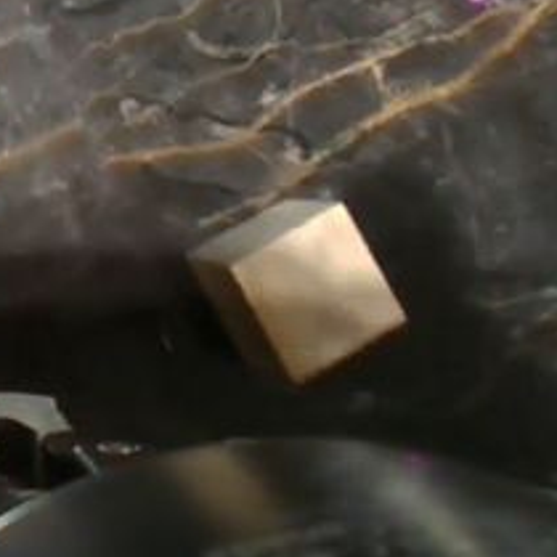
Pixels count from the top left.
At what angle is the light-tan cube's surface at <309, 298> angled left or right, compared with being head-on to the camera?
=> right by 23°
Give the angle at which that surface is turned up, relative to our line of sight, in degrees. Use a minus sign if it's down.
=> -6
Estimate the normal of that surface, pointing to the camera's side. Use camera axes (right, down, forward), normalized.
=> x=0.37, y=0.08, z=-0.93
